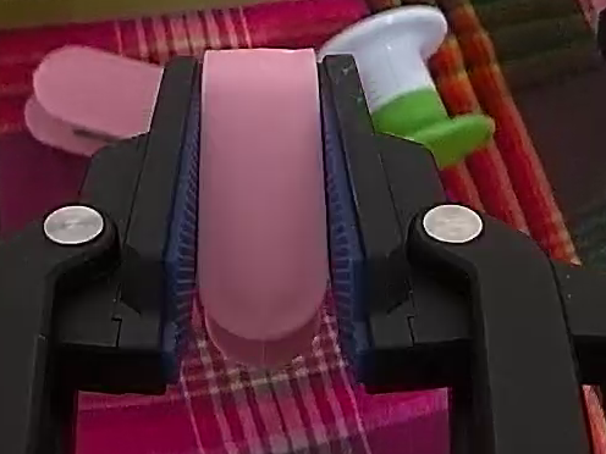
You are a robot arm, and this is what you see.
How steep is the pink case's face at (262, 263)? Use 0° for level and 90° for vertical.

17°

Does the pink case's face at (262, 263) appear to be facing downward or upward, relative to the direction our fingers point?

upward

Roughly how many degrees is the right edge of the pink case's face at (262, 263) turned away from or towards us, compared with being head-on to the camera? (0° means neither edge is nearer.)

away from us by 1°

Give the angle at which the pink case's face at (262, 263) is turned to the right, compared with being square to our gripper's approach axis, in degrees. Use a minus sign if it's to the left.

0

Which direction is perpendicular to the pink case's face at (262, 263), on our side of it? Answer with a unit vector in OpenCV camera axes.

[0.08, -0.06, -1.00]

